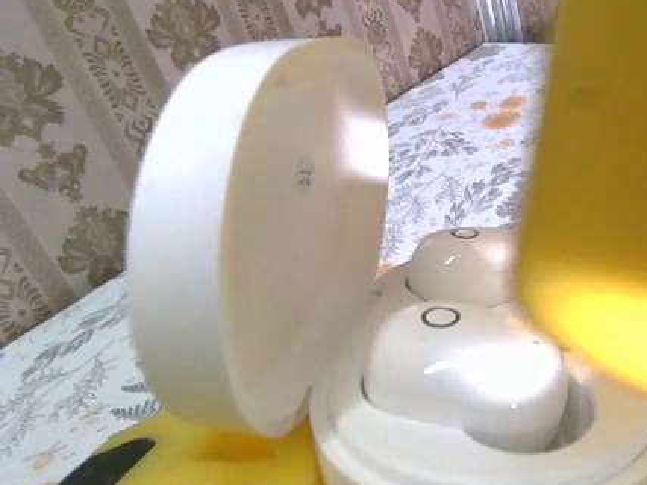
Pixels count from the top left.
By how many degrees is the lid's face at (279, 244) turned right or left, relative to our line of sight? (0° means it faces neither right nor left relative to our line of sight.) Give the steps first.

Normal (right, down, forward): x=0.95, y=0.03, z=-0.31
Result: Right by 68 deg.

